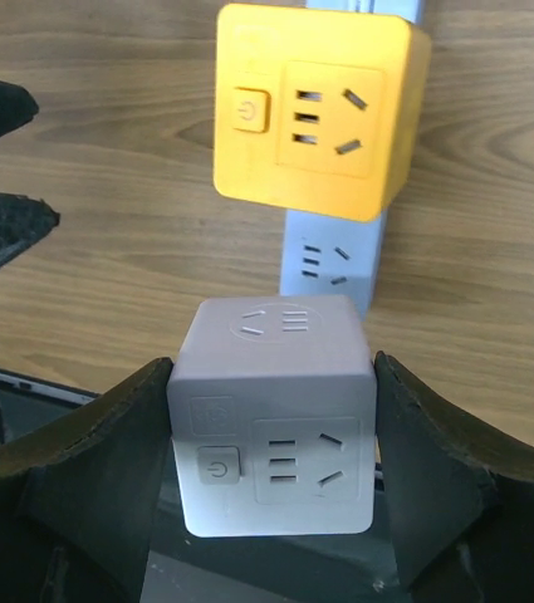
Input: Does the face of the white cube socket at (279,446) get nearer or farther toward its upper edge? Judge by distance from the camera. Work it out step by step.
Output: Normal (right, down, forward): x=-0.06, y=0.29, z=-0.96
Result: nearer
